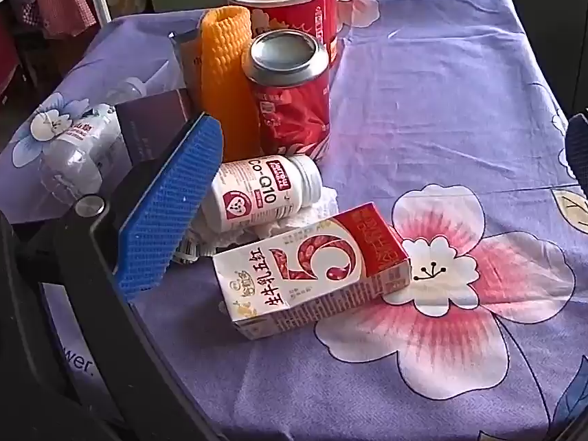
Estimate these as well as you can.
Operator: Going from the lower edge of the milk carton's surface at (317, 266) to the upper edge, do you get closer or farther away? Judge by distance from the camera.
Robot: farther away
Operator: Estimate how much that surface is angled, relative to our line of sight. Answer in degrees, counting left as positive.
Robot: 11
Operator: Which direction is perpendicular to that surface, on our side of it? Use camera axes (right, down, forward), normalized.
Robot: [-0.21, -0.54, -0.82]
